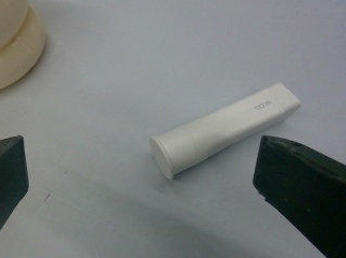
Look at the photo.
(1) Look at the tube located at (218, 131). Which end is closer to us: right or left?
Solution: left
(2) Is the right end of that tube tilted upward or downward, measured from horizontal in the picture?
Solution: up
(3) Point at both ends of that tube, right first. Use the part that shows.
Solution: (295, 94) and (155, 161)
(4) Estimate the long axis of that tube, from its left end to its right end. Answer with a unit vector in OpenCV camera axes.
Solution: x=0.86, y=-0.41, z=0.31
